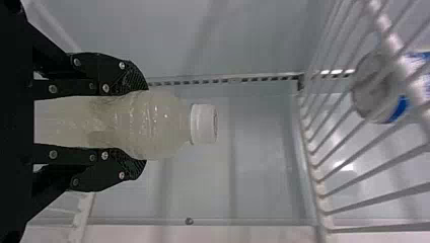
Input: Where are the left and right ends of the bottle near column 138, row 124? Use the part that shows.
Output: column 38, row 124 and column 216, row 124
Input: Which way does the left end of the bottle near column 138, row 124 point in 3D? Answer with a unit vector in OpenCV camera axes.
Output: (-0.95, 0.00, -0.32)
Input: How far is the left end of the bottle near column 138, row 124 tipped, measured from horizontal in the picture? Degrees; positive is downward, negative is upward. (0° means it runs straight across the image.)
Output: 0
